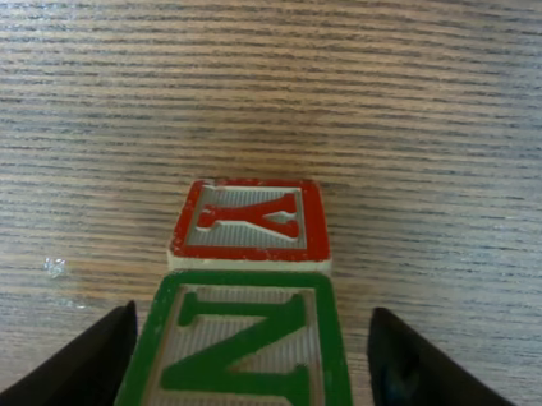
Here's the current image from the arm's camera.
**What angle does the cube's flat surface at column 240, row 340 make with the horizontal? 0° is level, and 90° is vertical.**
86°

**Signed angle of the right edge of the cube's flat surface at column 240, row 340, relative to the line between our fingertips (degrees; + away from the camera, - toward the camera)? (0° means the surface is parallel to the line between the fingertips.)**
-1

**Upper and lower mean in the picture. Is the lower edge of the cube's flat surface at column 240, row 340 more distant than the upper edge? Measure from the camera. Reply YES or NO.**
NO

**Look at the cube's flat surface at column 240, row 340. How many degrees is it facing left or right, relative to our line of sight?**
3° left

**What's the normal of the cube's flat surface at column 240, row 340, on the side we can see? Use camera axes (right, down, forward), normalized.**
(0.00, -0.81, -0.59)

